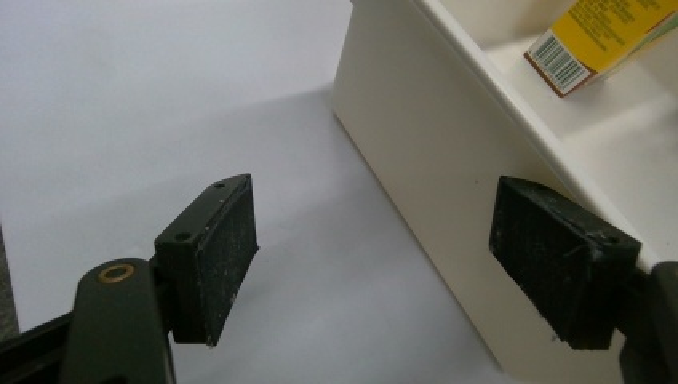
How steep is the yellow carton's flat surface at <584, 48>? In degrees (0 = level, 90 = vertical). 82°
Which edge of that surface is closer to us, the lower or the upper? upper
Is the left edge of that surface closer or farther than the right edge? farther
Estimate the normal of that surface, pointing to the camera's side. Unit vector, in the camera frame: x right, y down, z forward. [-0.73, 0.42, -0.54]
